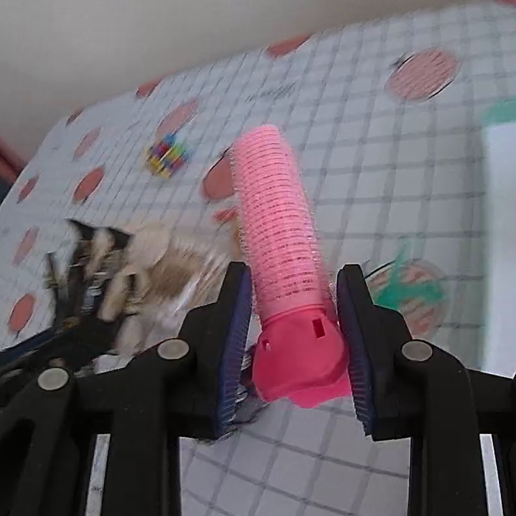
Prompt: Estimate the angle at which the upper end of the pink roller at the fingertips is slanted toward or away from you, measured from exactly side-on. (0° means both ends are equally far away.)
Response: 31° away from me

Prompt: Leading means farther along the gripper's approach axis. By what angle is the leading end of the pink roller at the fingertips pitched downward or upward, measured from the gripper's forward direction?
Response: 34° upward

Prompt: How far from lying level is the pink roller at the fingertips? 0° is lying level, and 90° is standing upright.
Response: 8°

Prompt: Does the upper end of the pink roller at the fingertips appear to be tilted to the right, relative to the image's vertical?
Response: no

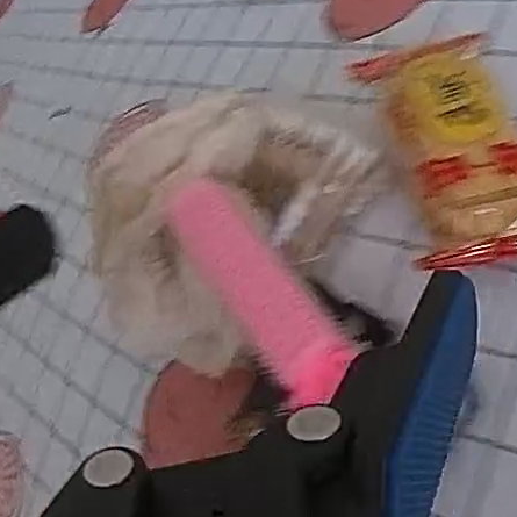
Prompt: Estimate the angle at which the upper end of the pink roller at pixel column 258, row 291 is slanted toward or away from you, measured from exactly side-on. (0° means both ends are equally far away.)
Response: 39° away from me

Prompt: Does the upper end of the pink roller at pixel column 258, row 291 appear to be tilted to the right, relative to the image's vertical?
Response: no

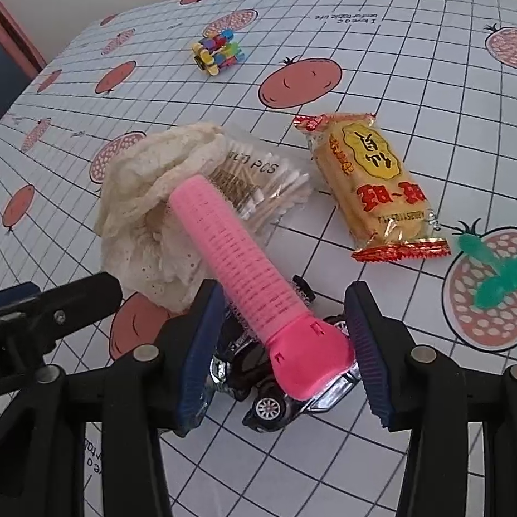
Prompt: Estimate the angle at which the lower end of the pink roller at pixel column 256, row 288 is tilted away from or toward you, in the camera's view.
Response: 25° toward me

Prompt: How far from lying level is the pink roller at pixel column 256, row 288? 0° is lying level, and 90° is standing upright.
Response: 6°

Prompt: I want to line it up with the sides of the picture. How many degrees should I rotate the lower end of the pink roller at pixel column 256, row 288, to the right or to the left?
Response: turn it 36° to the left

